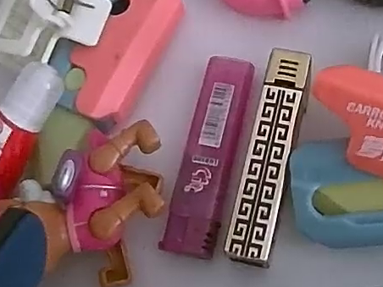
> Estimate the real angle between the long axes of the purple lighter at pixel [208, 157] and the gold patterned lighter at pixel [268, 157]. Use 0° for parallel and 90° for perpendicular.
2 deg
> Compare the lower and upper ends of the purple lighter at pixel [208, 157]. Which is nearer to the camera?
The lower end
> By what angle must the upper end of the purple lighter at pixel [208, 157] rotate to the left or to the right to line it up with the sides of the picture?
Turn it 14 deg to the left
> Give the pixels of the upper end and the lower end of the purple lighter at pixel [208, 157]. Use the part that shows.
[232, 57] and [184, 257]
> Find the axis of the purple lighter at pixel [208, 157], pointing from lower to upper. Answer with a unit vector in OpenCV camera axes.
x=0.24, y=-0.93, z=0.27
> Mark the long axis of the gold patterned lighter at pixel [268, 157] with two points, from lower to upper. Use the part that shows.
[242, 264] and [293, 50]
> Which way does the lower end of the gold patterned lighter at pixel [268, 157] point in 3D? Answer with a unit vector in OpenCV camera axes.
x=-0.27, y=0.93, z=-0.25
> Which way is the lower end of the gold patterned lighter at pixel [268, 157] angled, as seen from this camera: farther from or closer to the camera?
Closer to the camera
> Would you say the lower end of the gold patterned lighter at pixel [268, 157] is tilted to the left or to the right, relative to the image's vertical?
To the left
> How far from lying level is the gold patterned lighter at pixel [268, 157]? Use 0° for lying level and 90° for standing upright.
1 deg
